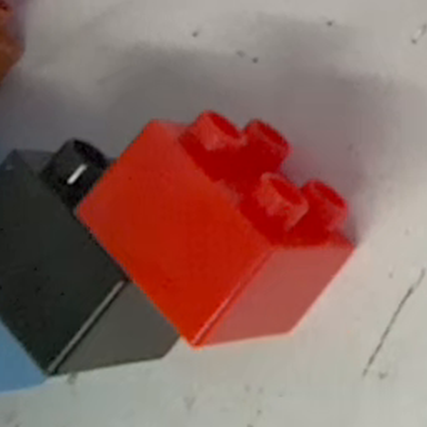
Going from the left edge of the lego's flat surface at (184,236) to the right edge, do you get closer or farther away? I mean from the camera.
closer

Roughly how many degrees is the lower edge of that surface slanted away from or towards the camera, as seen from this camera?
0°

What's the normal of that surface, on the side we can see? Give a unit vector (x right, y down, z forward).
x=-0.51, y=-0.01, z=-0.86

